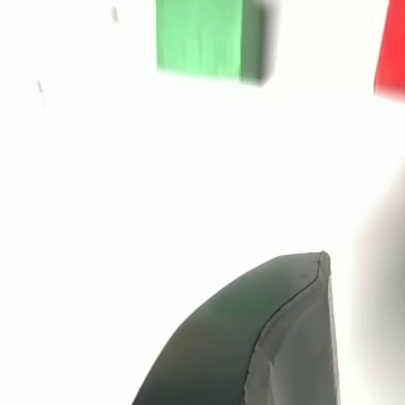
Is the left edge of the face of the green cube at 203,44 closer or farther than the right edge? Farther.
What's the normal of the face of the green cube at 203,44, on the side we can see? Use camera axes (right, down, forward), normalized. [-0.28, 0.12, -0.95]
